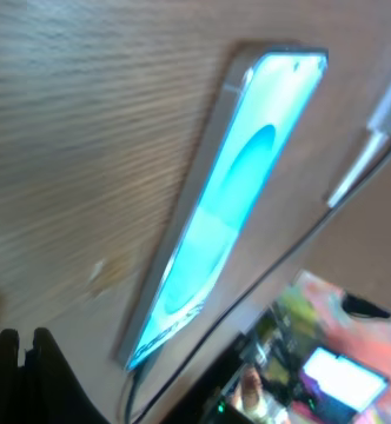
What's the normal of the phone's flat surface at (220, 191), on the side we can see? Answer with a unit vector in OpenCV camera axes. (0.83, 0.46, -0.31)
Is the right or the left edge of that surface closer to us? Left.
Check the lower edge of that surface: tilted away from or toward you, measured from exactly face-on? Away.
